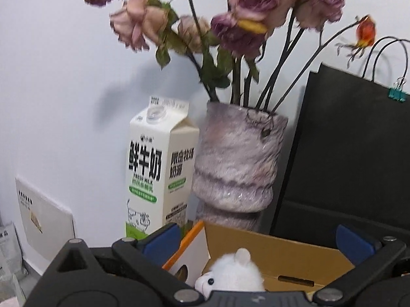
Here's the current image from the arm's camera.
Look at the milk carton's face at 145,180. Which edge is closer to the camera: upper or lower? the upper edge
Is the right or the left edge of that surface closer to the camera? the right edge
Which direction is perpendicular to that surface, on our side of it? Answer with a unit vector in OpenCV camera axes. x=-0.46, y=0.14, z=-0.88
